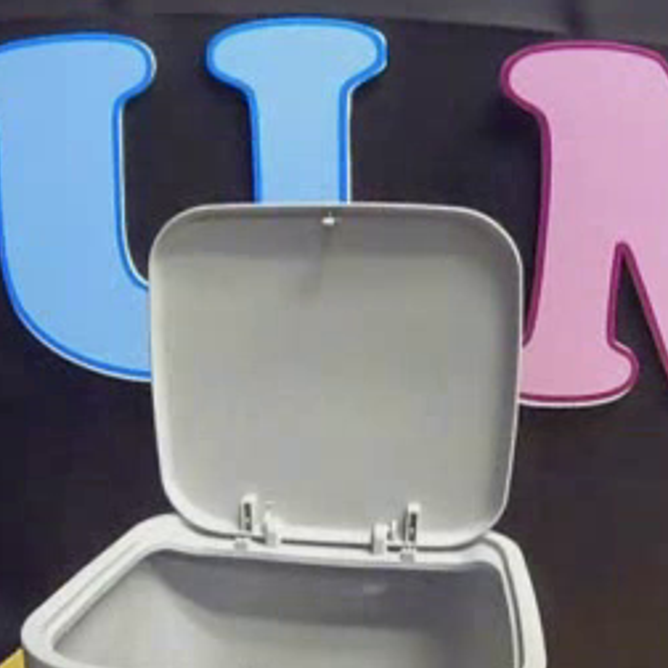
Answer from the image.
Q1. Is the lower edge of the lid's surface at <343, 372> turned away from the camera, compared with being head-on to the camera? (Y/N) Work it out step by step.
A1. Normal (right, down, forward): [-0.10, 0.20, -0.97]
Result: Y

